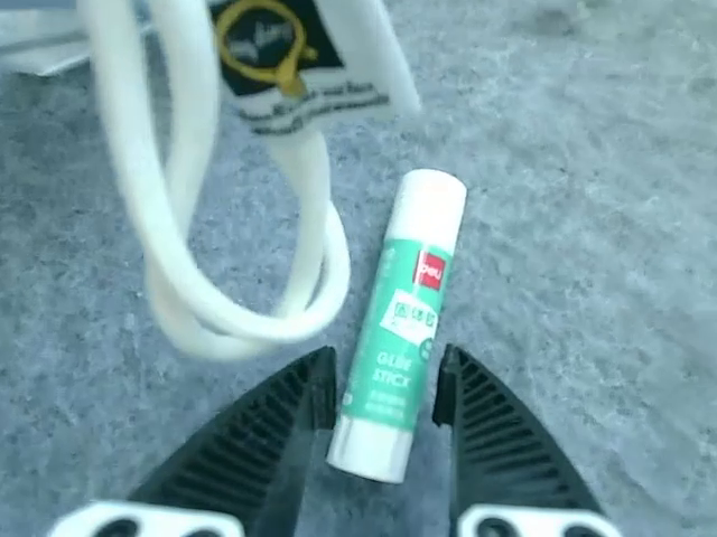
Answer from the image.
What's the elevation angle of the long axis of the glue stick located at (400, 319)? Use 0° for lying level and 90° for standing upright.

1°

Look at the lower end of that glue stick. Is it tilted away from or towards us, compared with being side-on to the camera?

Towards

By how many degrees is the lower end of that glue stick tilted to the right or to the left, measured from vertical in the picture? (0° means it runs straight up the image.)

Left by 12°

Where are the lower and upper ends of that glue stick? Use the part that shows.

(367, 478) and (433, 170)

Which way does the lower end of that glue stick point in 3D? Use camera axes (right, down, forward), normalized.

[-0.23, 0.94, -0.26]

